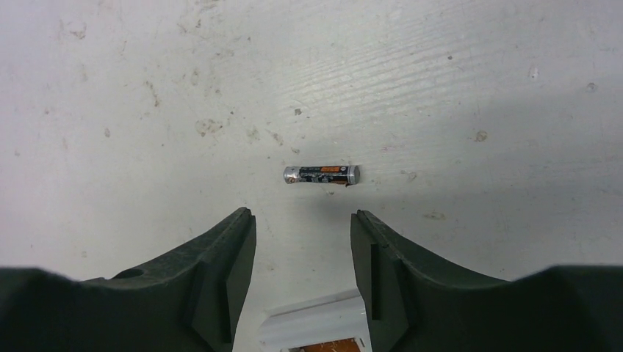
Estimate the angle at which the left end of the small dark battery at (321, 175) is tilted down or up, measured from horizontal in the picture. 0°.
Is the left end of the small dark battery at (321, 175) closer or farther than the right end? Farther.
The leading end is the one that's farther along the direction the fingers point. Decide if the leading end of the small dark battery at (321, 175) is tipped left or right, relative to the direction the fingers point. Left.
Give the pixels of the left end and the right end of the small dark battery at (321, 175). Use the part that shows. (283, 174) and (359, 175)
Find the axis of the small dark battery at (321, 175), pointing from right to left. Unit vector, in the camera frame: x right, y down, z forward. [-0.92, -0.01, 0.40]
